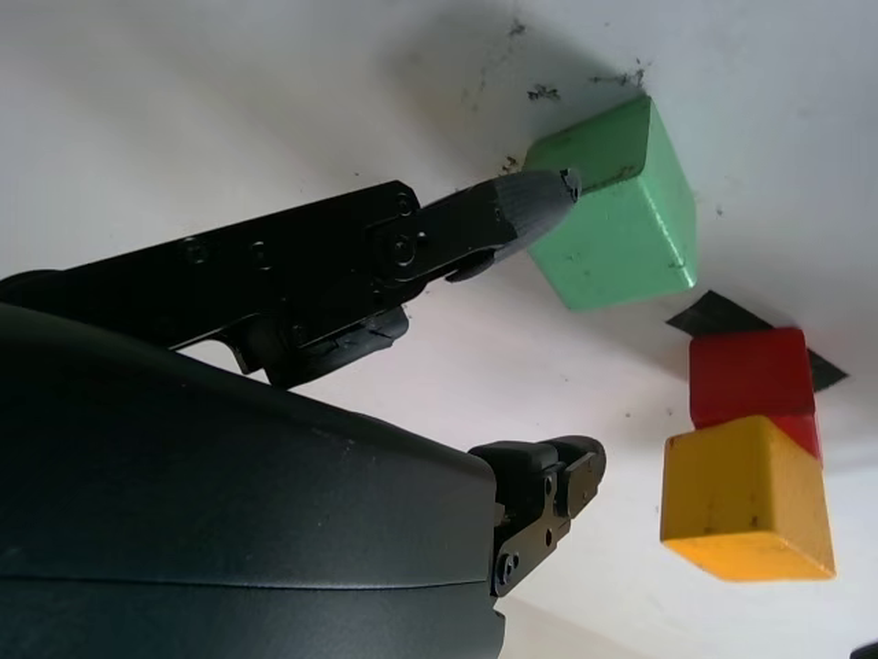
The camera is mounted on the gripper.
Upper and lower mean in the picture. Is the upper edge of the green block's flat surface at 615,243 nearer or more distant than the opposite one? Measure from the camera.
nearer
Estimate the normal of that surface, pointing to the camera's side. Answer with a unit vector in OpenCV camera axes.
(-0.32, 0.73, -0.61)
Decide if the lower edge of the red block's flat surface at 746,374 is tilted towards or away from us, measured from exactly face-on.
towards us
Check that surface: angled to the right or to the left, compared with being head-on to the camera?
to the left
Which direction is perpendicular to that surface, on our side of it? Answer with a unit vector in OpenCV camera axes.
(-0.50, -0.65, -0.56)
